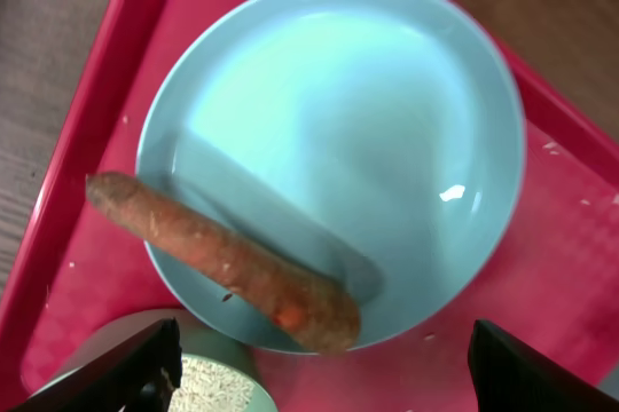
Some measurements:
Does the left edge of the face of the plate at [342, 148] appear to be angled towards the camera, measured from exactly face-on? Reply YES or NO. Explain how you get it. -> Normal (right, down, forward): x=0.20, y=0.40, z=-0.89
Result: YES
